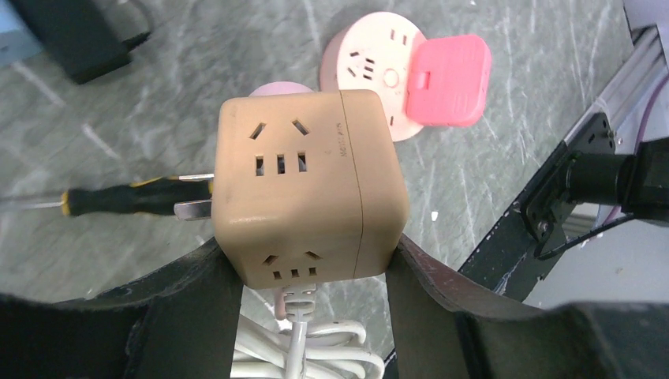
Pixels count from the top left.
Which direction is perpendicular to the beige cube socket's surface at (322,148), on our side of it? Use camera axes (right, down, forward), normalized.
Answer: [0.05, -0.46, -0.89]
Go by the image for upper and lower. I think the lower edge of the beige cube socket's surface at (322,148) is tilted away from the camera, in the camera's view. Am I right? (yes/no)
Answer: no
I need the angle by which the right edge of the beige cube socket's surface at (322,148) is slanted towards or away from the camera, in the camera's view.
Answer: away from the camera by 1°
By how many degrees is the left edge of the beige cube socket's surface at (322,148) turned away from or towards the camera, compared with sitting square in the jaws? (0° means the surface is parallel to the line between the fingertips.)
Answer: towards the camera by 2°
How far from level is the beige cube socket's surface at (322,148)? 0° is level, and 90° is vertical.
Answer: 40°
